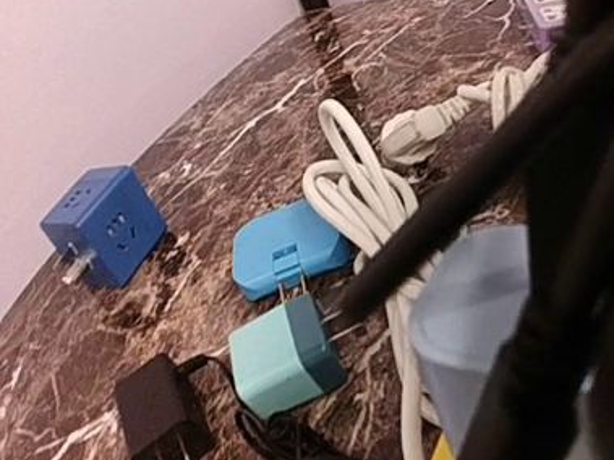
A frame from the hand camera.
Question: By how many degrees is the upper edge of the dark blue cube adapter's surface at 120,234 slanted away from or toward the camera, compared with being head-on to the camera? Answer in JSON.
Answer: {"direction": "toward", "degrees": 3}

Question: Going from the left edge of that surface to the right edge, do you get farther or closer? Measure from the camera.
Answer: Farther

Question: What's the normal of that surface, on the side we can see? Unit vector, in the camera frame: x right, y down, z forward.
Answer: [0.80, 0.05, -0.60]

